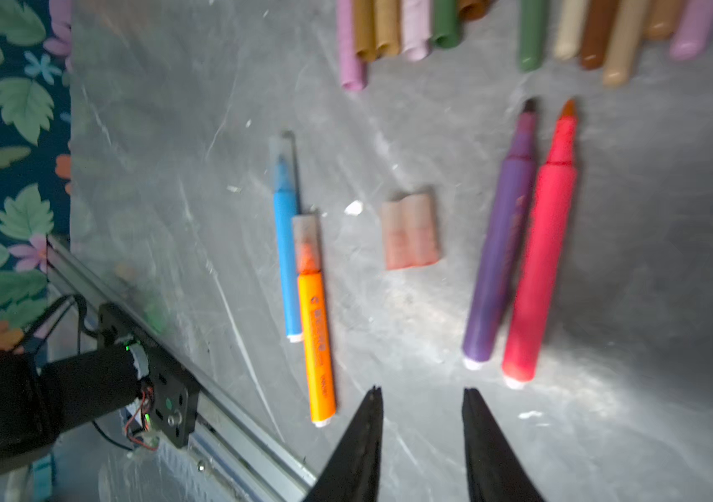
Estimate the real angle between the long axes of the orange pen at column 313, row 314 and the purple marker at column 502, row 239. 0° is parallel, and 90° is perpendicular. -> 18 degrees
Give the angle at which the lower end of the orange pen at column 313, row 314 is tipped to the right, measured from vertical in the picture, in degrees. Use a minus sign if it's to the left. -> 6
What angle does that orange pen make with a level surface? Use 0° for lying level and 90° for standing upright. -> 1 degree
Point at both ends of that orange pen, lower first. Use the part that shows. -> column 324, row 425 and column 303, row 215
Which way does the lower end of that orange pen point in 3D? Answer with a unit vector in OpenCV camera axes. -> x=0.10, y=0.99, z=0.03
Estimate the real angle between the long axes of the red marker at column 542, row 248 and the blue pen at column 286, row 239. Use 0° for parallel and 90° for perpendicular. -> 15 degrees
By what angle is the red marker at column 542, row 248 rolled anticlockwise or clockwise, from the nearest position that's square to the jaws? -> 9 degrees clockwise
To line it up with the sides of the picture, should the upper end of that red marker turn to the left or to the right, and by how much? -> turn it 11 degrees to the left
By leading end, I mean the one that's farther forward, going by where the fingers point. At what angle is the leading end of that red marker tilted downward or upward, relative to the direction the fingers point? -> 71 degrees upward
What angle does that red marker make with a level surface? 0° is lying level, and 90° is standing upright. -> 1 degree
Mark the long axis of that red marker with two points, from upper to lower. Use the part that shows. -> column 572, row 100 and column 514, row 389
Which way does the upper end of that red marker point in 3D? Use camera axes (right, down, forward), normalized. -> x=0.12, y=-0.98, z=-0.19
